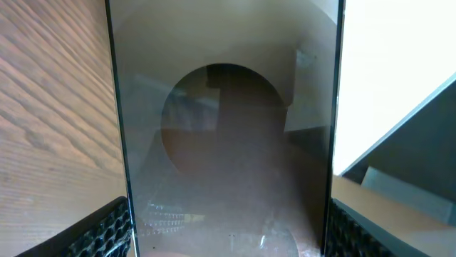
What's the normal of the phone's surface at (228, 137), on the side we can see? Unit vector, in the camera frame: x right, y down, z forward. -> (-0.01, 0.22, -0.98)
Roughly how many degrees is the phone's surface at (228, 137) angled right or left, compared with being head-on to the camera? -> Left by 1 degree.
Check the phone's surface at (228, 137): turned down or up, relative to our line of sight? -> Down.
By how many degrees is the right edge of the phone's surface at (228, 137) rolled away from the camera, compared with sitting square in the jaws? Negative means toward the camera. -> 0
